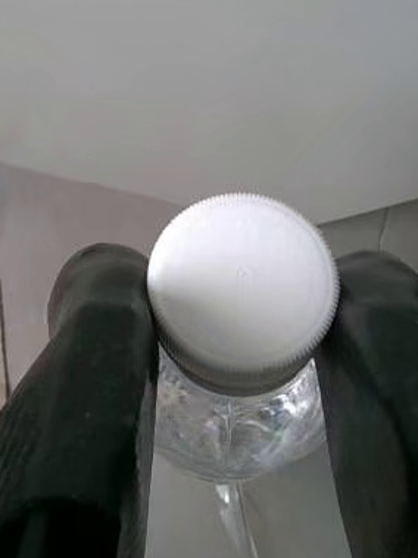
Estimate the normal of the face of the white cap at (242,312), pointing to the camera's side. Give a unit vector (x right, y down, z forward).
x=-0.05, y=0.06, z=-1.00
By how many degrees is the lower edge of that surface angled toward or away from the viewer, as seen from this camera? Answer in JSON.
{"direction": "away", "degrees": 7}
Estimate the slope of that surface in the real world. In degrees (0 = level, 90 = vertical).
6 degrees
